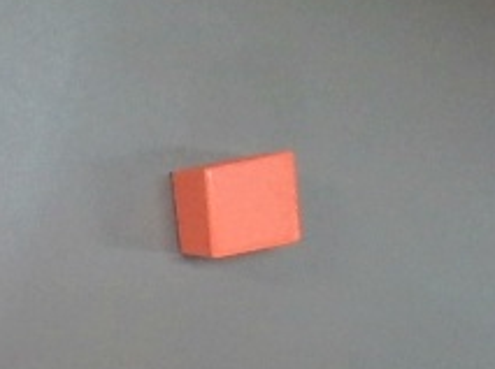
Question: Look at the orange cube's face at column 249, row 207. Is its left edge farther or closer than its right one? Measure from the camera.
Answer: closer

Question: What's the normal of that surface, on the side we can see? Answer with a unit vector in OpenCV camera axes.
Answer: [0.42, 0.00, -0.91]

